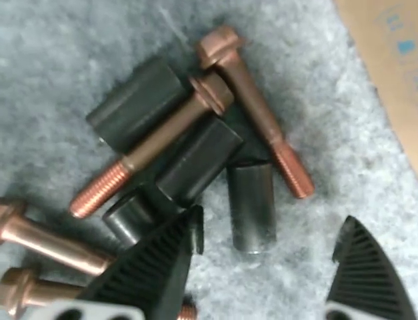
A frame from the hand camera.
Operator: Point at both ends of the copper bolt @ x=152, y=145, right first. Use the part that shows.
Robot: x=224, y=83 and x=72, y=214
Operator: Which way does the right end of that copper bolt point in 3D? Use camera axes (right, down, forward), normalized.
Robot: (0.76, -0.64, -0.11)
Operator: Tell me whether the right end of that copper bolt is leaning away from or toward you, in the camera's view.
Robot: Toward me
